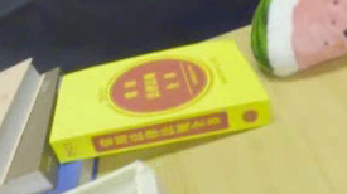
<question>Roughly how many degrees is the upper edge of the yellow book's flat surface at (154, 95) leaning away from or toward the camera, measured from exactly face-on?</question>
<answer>54 degrees away</answer>
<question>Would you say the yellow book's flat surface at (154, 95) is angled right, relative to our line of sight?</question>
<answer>no</answer>
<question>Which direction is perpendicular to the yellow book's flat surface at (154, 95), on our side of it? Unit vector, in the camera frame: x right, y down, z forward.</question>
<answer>(-0.19, -0.79, -0.58)</answer>
